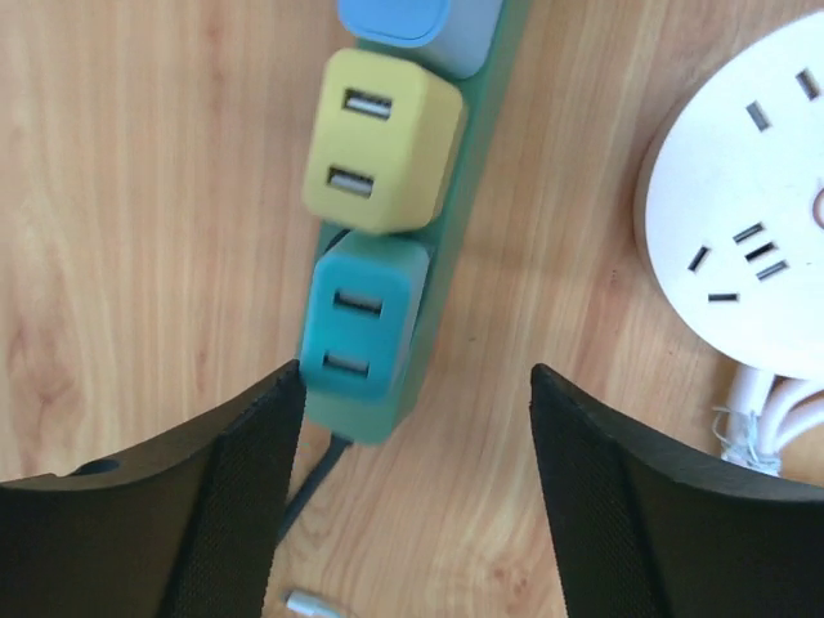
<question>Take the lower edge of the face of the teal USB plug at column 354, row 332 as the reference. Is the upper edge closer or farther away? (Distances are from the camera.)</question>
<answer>Closer.</answer>
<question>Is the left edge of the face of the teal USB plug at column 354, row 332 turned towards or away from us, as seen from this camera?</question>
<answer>Away from us.</answer>
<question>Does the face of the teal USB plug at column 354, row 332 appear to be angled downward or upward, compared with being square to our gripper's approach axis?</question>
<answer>Upward.</answer>
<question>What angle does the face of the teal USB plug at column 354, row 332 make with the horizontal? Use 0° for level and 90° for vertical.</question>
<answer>9°.</answer>
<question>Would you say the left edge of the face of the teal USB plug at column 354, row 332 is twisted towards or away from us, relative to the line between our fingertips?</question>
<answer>Away from us.</answer>
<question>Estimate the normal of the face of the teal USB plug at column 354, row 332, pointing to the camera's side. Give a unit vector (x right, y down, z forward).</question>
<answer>x=-0.16, y=0.27, z=-0.95</answer>
